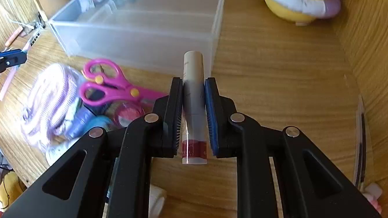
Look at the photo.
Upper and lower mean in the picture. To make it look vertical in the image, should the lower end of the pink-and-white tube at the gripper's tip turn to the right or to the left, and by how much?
turn it left by 1°
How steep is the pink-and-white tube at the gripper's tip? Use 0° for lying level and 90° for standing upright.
8°
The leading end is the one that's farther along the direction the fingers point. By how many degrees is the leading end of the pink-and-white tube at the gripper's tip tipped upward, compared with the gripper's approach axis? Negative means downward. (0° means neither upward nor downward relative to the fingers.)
34
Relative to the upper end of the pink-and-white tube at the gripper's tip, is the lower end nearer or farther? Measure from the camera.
nearer
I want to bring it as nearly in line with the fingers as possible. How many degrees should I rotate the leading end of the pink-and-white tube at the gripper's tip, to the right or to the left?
turn it right by 1°
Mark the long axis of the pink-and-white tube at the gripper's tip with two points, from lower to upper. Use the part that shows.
(195,164) and (193,51)
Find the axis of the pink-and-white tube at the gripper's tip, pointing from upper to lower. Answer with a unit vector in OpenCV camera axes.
(0.02, 0.94, -0.33)
